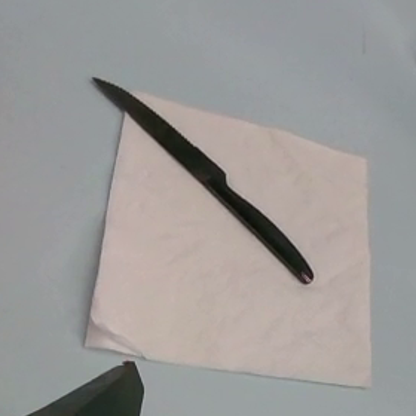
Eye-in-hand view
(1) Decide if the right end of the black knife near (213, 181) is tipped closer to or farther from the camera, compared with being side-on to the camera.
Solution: Closer.
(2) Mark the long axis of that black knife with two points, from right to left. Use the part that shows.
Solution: (314, 277) and (99, 73)
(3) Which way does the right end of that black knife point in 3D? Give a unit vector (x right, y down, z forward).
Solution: (0.71, 0.67, -0.21)
